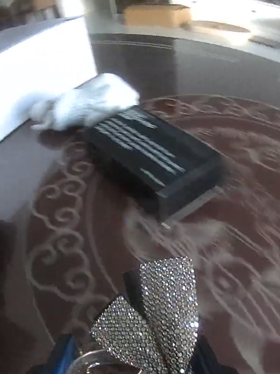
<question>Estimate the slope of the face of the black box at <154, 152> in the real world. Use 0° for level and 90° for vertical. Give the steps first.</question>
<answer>Normal (right, down, forward): [-0.13, -0.67, -0.73]
Up: [-0.11, -0.69, -0.71]
Result: 2 deg</answer>
